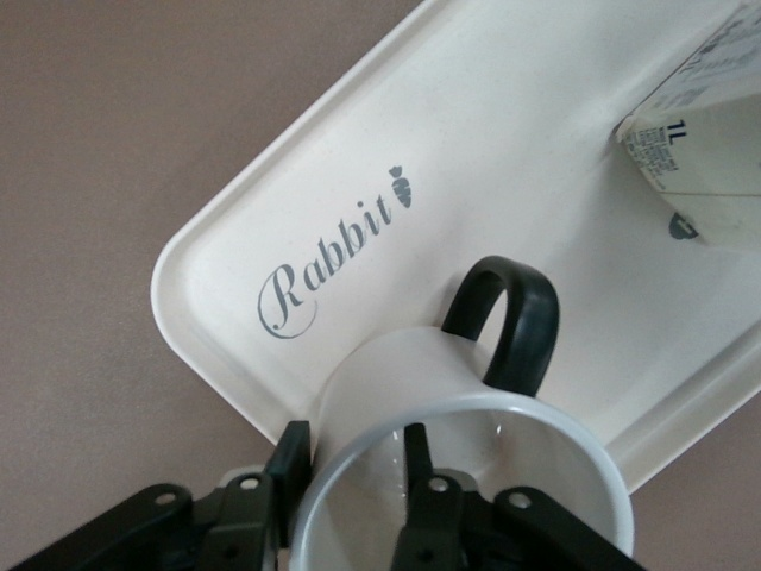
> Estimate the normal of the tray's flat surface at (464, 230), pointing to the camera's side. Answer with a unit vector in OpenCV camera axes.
[0.07, 0.18, -0.98]
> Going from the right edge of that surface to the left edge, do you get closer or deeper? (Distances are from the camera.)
Closer.
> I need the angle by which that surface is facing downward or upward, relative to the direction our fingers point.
6 deg downward.
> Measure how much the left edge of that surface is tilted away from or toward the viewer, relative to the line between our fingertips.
5 deg toward the viewer.
